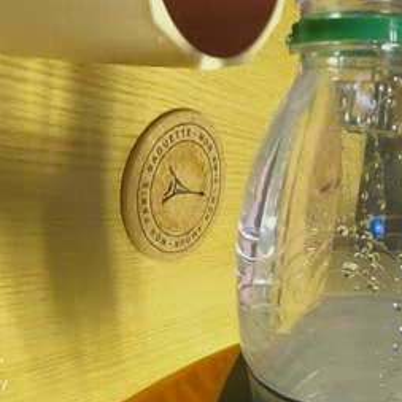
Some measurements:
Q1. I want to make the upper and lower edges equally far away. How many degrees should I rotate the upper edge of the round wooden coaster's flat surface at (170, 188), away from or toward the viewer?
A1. Turn it away from the viewer by 4 degrees.

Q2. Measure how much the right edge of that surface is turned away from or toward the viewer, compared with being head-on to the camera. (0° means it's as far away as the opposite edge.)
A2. Away by 49 degrees.

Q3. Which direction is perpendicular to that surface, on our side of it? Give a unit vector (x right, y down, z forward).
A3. [0.79, 0.05, -0.61]

